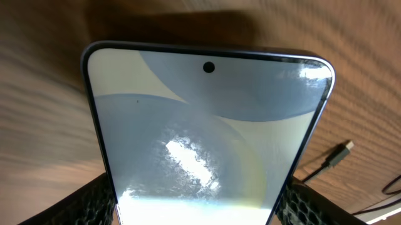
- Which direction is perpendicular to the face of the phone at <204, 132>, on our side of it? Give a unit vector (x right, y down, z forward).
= (0.00, 0.51, -0.86)
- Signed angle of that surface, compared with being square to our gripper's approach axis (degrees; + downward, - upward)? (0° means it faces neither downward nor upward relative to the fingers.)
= 5
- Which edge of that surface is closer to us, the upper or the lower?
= upper
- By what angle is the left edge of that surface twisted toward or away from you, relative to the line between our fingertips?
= 0°
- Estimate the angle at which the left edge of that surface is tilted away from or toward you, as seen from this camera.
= 1° toward
